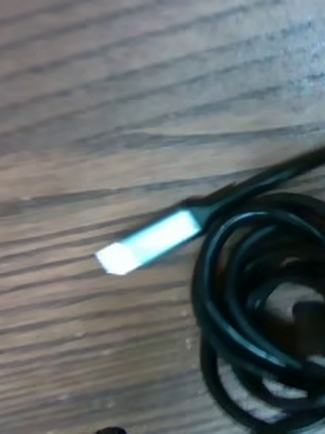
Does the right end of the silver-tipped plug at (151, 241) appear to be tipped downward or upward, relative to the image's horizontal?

up

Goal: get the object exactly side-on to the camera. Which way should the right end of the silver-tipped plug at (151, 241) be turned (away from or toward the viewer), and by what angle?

turn it away from the viewer by 19 degrees

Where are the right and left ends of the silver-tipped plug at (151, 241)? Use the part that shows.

(198, 218) and (102, 267)

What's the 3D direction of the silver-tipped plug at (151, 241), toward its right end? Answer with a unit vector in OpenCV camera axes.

x=0.83, y=-0.47, z=-0.29

